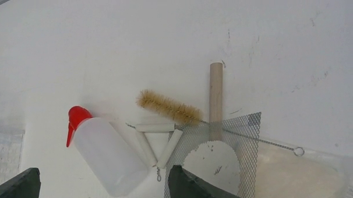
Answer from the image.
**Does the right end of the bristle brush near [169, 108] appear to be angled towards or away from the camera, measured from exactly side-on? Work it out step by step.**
Ends: right [200, 121]; left [139, 95]
Axis, left to right (right, down, forward): (0.86, 0.35, -0.36)
Result: Towards the camera.

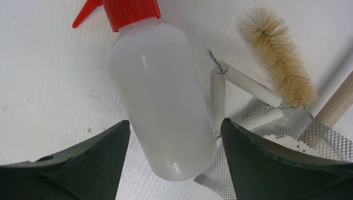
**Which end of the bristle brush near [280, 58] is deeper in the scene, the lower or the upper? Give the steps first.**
Ends: upper [254, 10]; lower [307, 108]
Axis, lower to upper (right, down, forward): (-0.59, -0.78, -0.23)
Result: The lower end.

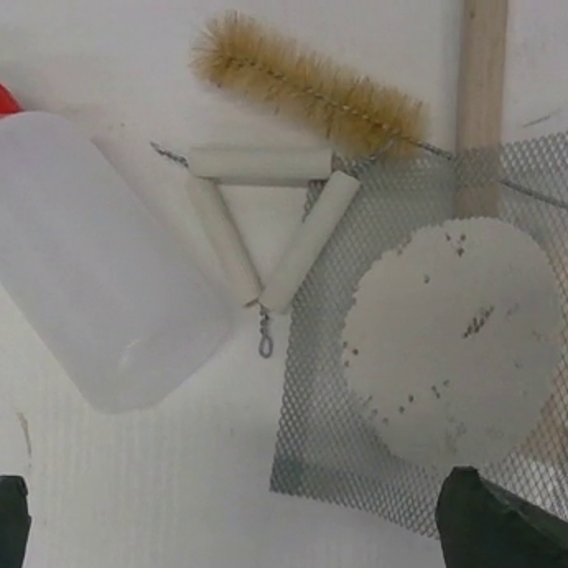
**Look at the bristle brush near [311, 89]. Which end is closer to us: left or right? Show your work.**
Ends: right [421, 140]; left [198, 36]
Axis, left to right (right, down, forward): (0.85, 0.46, -0.26)
Result: The right end.

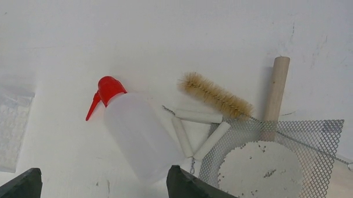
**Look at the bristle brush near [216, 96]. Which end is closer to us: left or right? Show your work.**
Ends: right [250, 117]; left [184, 77]
Axis, left to right (right, down, forward): (0.80, 0.54, -0.26)
Result: The right end.

